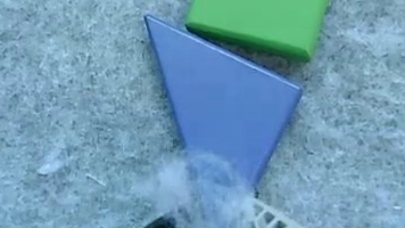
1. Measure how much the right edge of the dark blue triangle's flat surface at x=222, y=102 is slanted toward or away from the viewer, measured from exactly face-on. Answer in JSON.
{"direction": "toward", "degrees": 7}
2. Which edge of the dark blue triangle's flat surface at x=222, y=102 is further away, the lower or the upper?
upper
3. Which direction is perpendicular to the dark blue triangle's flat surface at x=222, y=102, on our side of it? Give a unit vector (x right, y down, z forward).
x=-0.16, y=-0.17, z=-0.97
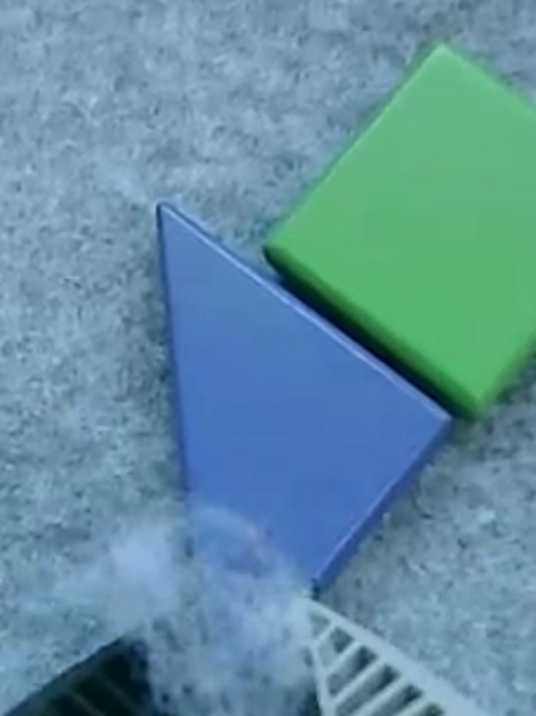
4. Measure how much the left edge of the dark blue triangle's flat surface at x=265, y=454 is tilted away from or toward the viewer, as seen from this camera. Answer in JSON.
{"direction": "away", "degrees": 2}
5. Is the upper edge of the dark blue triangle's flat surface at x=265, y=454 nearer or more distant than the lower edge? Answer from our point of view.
more distant
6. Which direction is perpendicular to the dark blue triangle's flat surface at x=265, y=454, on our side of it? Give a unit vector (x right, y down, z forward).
x=-0.04, y=-0.31, z=-0.95
